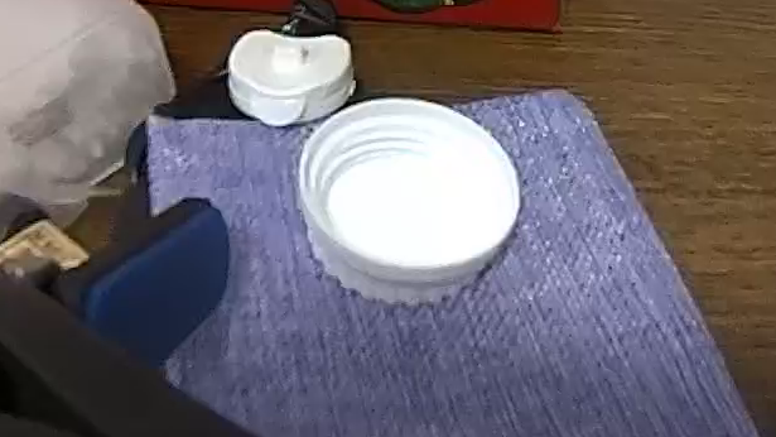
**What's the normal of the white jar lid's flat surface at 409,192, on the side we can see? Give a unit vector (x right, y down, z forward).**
x=-0.05, y=-0.50, z=-0.87

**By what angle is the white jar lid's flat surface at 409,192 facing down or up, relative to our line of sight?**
31 degrees up

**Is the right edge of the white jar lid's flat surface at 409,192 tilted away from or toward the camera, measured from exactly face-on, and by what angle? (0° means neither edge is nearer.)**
2 degrees toward the camera

